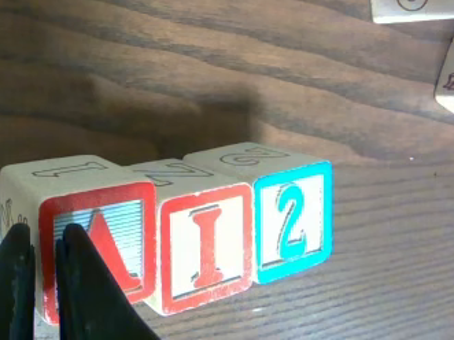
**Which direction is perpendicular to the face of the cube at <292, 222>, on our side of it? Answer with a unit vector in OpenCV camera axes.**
(0.69, 0.20, -0.70)

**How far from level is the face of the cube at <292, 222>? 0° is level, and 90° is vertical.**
1 degree

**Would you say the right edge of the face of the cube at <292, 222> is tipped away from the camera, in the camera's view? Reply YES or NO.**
YES

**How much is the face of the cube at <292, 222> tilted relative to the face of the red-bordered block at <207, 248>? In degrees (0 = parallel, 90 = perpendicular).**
1 degree

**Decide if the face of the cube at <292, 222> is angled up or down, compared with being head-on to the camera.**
down

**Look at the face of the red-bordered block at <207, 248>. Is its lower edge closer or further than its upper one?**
further

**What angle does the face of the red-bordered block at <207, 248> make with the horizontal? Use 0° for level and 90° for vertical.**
1 degree

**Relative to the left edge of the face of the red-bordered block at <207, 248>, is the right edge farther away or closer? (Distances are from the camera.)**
farther away

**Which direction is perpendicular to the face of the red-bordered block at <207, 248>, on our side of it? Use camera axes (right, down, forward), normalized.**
(0.68, 0.21, -0.70)

